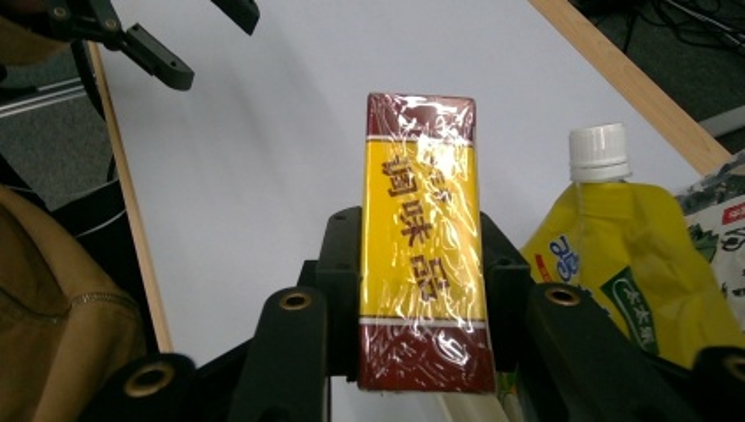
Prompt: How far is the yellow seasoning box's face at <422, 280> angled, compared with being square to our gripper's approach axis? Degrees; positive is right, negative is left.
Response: -1

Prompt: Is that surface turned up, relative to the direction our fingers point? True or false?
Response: true

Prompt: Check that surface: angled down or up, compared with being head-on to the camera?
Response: up

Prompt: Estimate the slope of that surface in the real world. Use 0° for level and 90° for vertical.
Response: 7°

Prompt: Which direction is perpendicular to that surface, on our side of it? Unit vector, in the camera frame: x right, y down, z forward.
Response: [-0.01, -0.33, -0.94]

